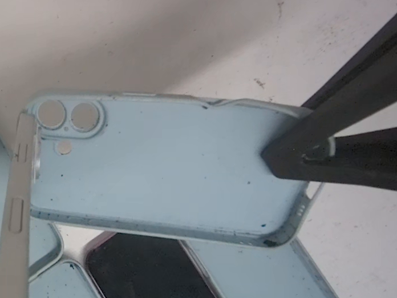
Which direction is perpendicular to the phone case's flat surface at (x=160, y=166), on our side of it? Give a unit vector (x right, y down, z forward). (0.34, 0.43, -0.84)
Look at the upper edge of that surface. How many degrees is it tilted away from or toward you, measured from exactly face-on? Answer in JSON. {"direction": "toward", "degrees": 29}
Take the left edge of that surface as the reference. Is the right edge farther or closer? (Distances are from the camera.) Farther.
